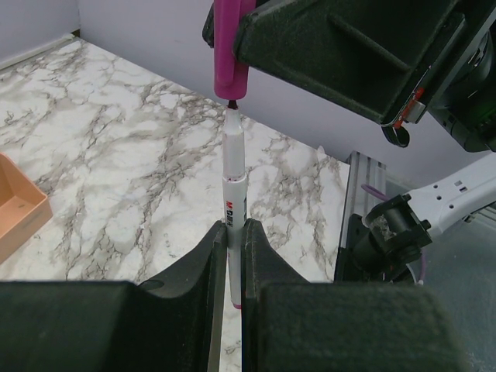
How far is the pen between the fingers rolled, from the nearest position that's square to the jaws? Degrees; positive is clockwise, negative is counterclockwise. 2
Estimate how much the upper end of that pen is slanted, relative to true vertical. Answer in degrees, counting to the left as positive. 19
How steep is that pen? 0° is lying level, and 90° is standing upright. 70 degrees
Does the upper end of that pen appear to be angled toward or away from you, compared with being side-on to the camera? toward
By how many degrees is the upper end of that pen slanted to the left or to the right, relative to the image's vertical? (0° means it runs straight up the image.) 0 degrees
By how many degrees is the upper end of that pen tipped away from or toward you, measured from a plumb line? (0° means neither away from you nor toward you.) away by 7 degrees
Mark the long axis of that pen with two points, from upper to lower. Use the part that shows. (234, 100) and (235, 308)
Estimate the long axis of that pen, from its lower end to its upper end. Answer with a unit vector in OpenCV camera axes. x=0.02, y=-0.82, z=-0.58
